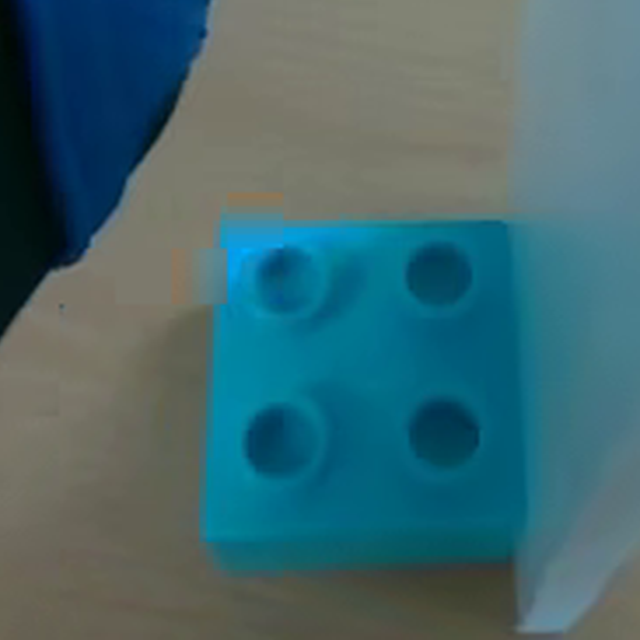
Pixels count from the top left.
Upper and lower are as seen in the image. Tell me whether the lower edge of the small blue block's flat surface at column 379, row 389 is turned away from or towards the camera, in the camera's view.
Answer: Towards the camera
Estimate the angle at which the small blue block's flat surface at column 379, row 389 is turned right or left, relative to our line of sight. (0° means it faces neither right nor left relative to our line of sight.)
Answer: 4 degrees left
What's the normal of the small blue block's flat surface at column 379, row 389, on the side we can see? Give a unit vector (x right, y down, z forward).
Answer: x=-0.11, y=-0.23, z=-0.97
